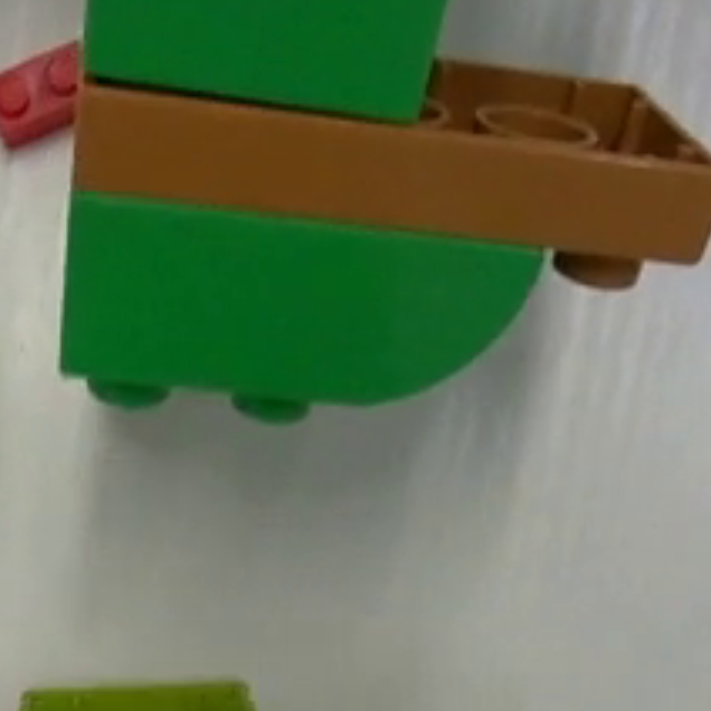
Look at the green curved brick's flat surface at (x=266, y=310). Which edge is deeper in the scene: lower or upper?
lower

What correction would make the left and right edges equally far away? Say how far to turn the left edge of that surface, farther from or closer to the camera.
turn it farther from the camera by 5 degrees

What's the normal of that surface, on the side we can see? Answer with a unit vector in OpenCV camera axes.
[0.13, 0.40, -0.91]

